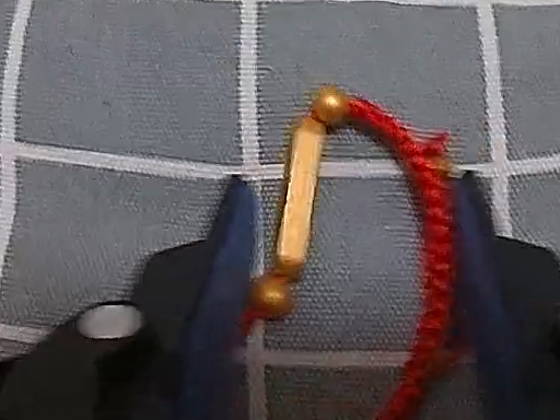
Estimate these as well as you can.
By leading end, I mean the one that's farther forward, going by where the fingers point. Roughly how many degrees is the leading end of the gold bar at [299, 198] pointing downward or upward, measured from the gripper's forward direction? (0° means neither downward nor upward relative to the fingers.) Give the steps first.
Ends: upper [310, 116]; lower [288, 280]
Axis, lower to upper (right, down, forward): x=0.14, y=-0.95, z=0.27
Fingers: x=0.08, y=-0.50, z=0.86
Result: up by 44 deg

